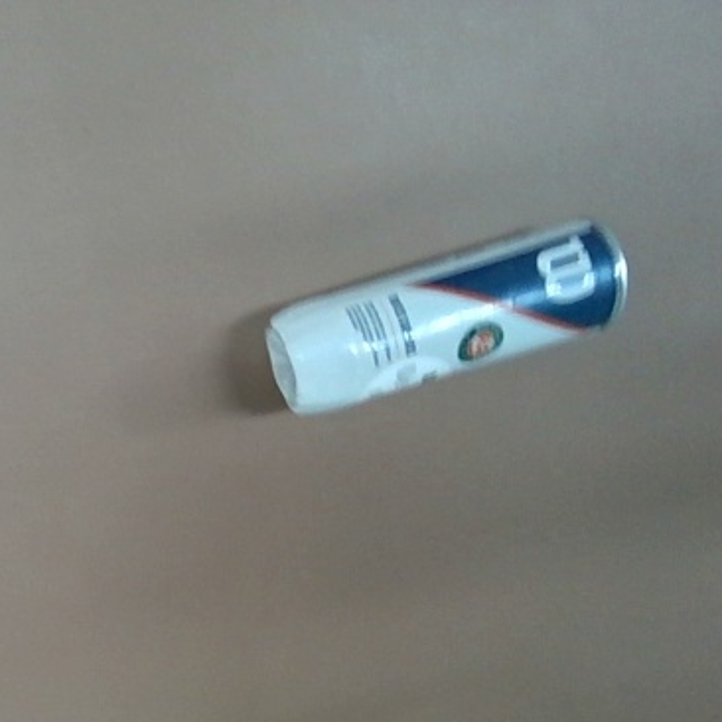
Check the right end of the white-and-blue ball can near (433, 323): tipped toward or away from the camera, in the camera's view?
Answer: Away from the camera
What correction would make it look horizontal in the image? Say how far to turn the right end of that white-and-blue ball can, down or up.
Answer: Turn it 18° down
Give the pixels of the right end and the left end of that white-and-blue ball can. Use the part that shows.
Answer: (625, 262) and (273, 374)
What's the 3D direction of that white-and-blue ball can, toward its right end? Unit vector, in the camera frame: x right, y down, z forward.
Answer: [0.91, -0.28, 0.29]
